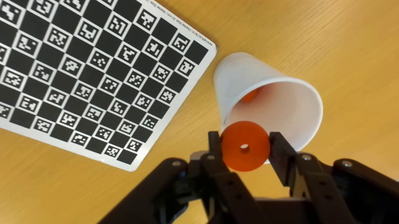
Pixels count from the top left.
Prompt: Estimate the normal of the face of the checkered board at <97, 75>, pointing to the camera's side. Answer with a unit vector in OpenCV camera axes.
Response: (0.18, 0.47, -0.86)

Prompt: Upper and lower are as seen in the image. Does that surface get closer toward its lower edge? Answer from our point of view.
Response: Nope.

